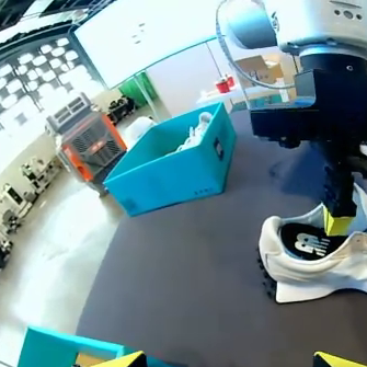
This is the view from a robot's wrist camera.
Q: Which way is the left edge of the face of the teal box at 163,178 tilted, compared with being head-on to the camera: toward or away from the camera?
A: Away from the camera.
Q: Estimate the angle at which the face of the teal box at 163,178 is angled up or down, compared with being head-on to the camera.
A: 38 degrees down.
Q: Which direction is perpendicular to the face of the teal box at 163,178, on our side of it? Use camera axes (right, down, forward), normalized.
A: (-0.21, 0.61, -0.77)
